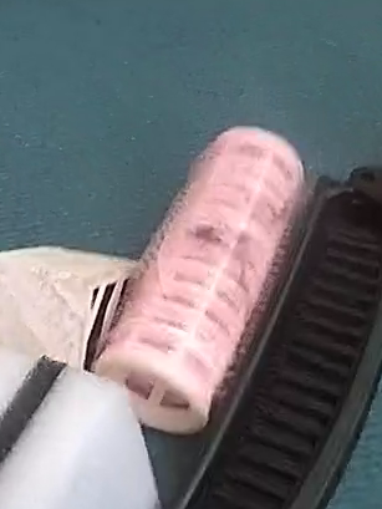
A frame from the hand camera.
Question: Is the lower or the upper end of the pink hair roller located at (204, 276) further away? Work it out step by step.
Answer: Ends: upper (270, 132); lower (132, 418)
Axis, lower to upper (right, down, forward): x=0.38, y=-0.73, z=0.57
Result: Upper.

